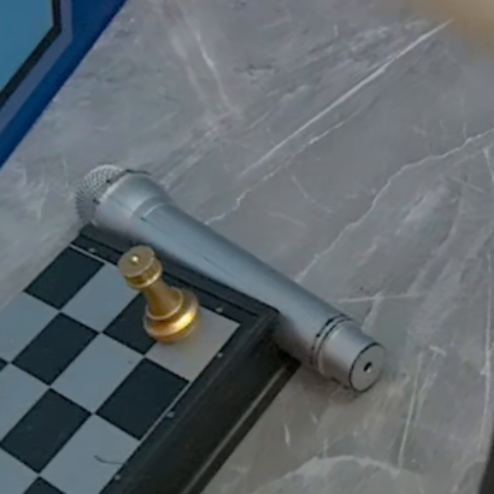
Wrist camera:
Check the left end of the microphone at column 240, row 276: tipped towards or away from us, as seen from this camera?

away

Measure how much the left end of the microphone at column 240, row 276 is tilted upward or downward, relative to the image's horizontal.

34 degrees up

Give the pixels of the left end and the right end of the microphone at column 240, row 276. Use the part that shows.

column 87, row 172 and column 381, row 372

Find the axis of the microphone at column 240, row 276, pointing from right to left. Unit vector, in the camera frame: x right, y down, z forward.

(-0.63, -0.40, 0.67)

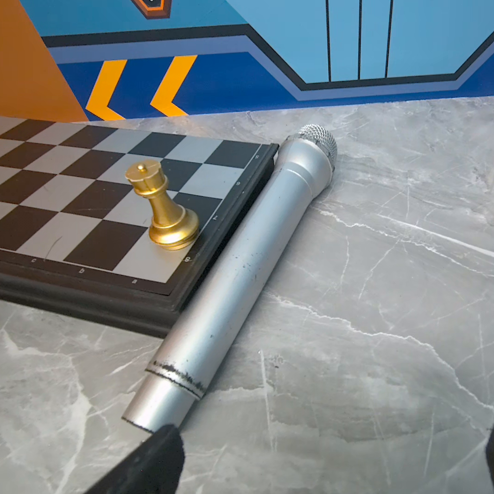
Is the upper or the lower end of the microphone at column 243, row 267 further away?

upper

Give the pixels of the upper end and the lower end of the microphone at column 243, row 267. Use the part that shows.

column 325, row 129 and column 145, row 430

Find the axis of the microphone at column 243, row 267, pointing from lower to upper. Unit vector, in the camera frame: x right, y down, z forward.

(0.47, -0.74, 0.48)

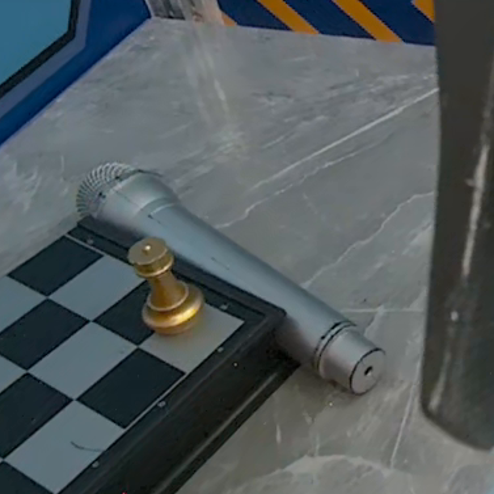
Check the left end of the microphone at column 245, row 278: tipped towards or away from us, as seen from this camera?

away

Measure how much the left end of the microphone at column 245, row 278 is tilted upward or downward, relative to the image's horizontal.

35 degrees up

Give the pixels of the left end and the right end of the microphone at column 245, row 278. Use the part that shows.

column 92, row 169 and column 383, row 376

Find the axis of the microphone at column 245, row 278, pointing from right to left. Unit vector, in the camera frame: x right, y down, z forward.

(-0.61, -0.44, 0.65)

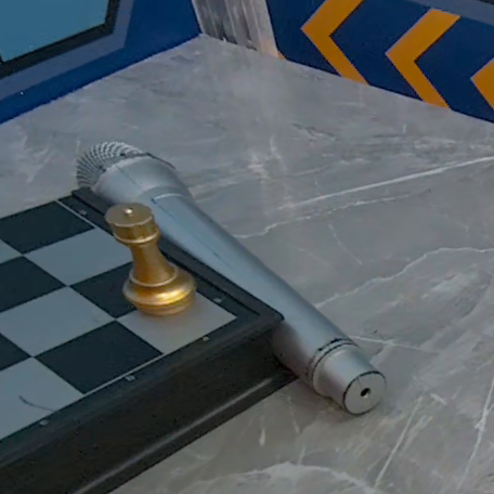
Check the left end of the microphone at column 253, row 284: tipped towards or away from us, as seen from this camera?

away

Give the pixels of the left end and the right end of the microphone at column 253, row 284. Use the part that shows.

column 102, row 136 and column 376, row 404

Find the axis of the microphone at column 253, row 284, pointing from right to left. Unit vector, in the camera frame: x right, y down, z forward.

(-0.47, -0.48, 0.74)

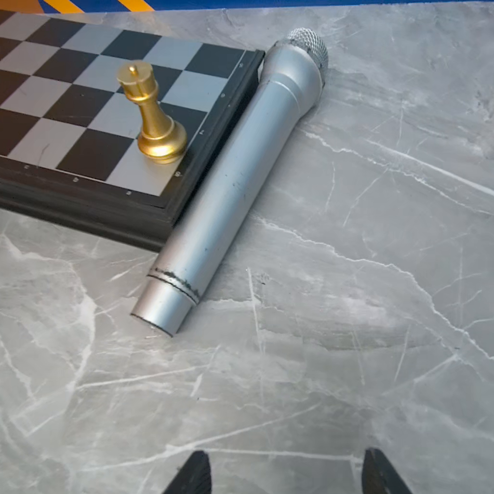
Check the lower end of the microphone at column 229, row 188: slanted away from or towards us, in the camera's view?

towards

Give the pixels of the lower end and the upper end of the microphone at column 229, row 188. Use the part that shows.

column 150, row 325 and column 318, row 36

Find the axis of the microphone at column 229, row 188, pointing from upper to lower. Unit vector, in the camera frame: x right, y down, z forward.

(-0.44, 0.80, -0.40)

